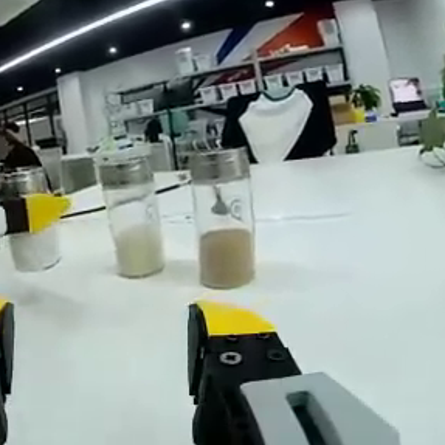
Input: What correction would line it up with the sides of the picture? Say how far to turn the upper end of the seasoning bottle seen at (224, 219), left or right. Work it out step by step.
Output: Ends: upper (217, 150); lower (228, 288)
Result: turn it 5 degrees right
